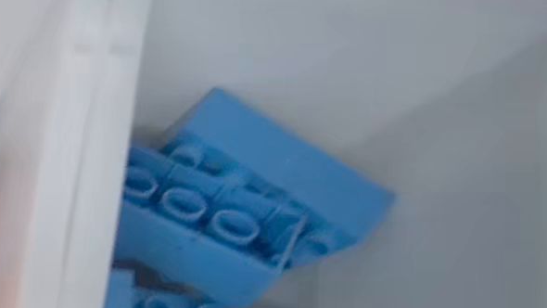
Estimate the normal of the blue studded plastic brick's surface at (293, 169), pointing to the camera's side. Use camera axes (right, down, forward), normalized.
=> [0.51, -0.35, -0.78]
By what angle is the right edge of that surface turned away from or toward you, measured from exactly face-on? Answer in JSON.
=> {"direction": "away", "degrees": 34}
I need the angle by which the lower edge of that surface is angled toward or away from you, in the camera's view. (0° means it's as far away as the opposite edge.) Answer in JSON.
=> {"direction": "toward", "degrees": 23}
